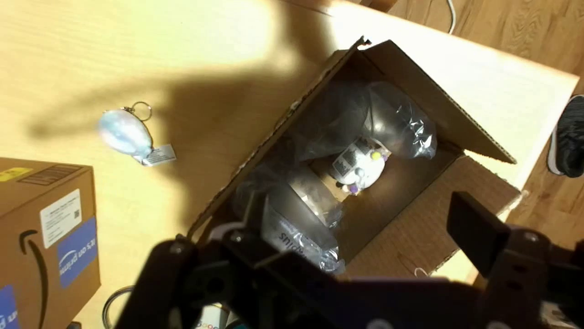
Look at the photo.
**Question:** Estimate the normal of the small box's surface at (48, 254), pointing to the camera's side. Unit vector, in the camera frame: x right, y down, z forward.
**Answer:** x=0.99, y=0.10, z=0.05

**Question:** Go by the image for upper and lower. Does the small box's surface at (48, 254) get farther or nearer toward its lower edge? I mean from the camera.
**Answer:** Farther.

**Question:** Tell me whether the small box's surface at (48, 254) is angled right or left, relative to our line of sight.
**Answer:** Right.

